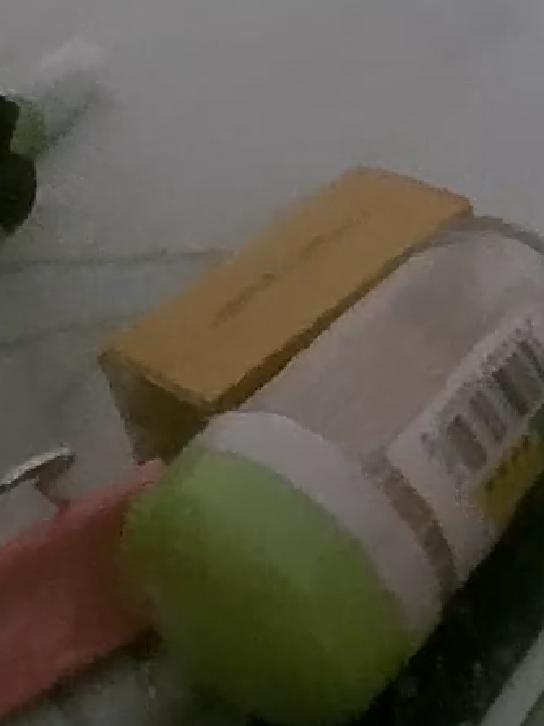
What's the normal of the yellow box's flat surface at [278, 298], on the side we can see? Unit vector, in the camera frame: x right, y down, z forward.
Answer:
(-0.20, -0.76, -0.61)
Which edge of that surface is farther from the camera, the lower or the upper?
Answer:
Upper
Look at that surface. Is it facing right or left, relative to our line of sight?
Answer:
Left
